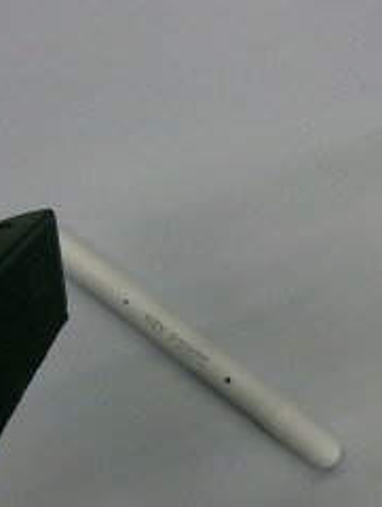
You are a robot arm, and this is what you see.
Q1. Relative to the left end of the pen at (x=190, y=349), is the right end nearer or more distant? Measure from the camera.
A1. nearer

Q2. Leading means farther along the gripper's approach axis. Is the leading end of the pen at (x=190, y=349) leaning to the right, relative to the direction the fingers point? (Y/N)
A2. N

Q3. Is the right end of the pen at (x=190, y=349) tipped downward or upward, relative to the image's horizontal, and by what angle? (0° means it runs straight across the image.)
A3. 38° down

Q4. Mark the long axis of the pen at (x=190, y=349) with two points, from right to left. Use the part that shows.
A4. (x=337, y=462) and (x=51, y=240)

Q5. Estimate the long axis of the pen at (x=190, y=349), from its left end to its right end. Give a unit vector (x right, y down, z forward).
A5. [0.78, 0.57, -0.25]

